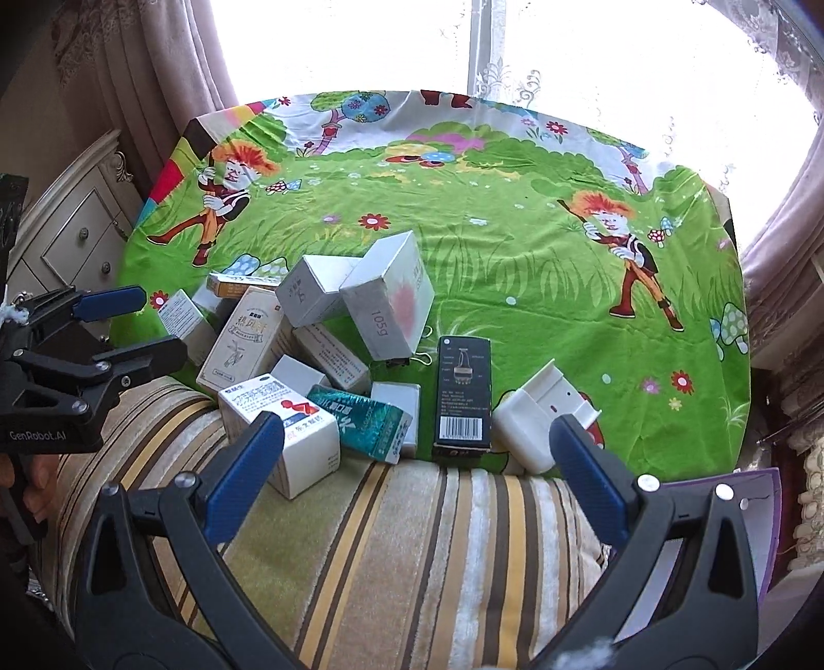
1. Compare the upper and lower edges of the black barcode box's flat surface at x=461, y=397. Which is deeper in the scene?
Upper.
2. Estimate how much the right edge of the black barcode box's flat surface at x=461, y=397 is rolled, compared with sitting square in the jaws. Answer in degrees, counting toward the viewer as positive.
0
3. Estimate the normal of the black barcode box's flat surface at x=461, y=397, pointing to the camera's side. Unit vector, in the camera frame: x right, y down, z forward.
[-0.01, -0.52, -0.85]
